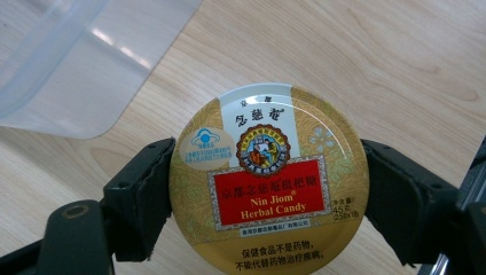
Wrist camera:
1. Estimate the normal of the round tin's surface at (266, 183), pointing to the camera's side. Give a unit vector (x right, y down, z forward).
(0.00, 0.01, -1.00)
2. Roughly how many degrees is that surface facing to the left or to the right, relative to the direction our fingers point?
0 degrees
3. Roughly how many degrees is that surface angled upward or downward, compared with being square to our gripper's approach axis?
Upward by 17 degrees
